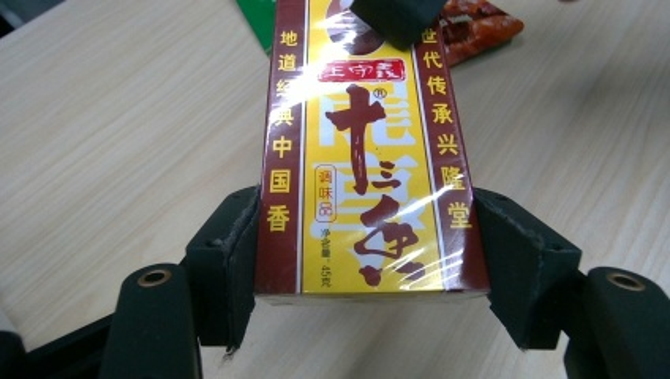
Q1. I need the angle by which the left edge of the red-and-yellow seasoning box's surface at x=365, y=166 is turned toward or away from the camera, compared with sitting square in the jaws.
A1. 0°

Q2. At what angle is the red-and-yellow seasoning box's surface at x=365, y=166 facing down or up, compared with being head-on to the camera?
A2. Up by 26°

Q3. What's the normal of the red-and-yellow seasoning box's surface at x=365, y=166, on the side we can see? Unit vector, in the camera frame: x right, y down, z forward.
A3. x=0.00, y=-0.37, z=-0.93

